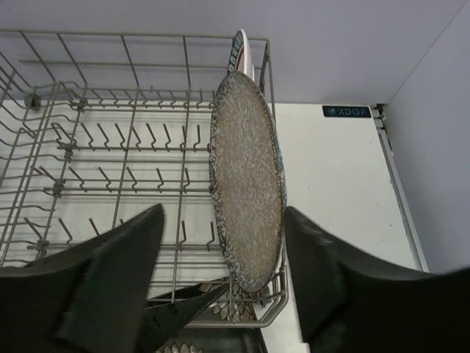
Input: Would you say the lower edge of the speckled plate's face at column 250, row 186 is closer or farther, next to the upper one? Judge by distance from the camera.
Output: farther
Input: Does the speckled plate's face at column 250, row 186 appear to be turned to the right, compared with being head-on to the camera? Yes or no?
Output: no
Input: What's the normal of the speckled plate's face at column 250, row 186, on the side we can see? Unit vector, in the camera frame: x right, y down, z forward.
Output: x=-0.95, y=0.07, z=-0.29
